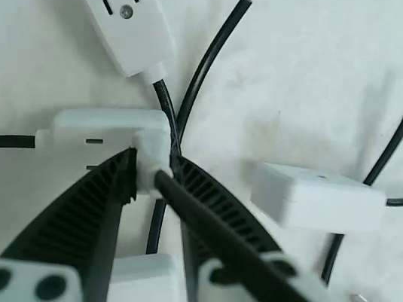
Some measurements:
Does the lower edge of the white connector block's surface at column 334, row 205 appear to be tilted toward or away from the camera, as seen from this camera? away
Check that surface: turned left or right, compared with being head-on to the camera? right
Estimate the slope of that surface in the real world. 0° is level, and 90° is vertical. 3 degrees
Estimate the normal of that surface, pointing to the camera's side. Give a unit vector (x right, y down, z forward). [0.26, 0.15, -0.96]
